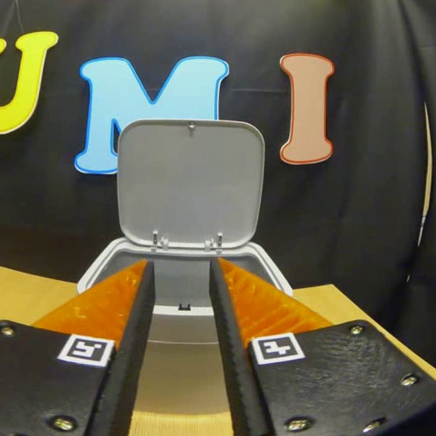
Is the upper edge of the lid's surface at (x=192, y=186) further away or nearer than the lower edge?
nearer
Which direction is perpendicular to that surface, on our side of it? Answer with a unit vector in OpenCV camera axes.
x=0.09, y=0.43, z=-0.90
